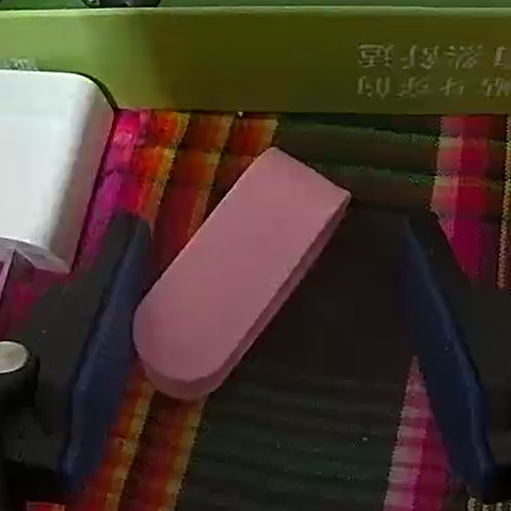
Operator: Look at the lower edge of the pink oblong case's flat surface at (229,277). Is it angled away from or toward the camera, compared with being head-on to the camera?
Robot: toward
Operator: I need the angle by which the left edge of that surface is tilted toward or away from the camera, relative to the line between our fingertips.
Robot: 5 degrees away
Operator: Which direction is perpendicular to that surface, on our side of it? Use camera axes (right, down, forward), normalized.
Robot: x=-0.10, y=-0.33, z=-0.94
